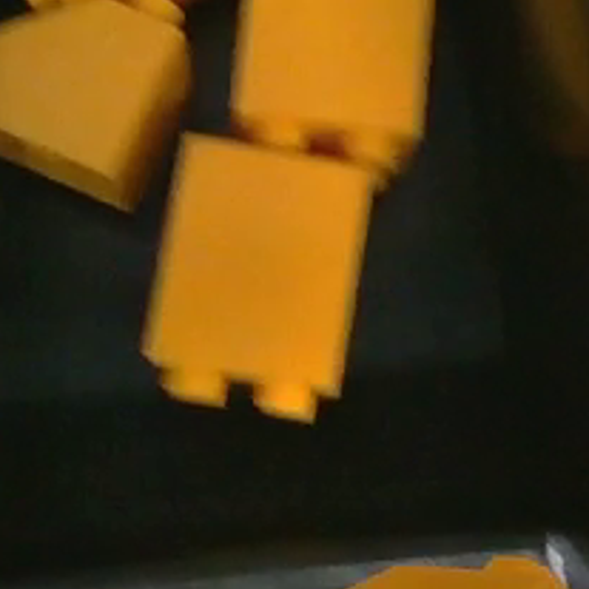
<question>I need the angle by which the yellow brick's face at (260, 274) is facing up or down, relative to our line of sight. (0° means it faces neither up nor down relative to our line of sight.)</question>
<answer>Up by 7°.</answer>
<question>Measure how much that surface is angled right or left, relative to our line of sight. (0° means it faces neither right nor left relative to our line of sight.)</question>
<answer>Left by 2°.</answer>
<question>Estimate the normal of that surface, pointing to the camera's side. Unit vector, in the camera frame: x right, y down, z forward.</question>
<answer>(0.00, -0.10, -0.99)</answer>
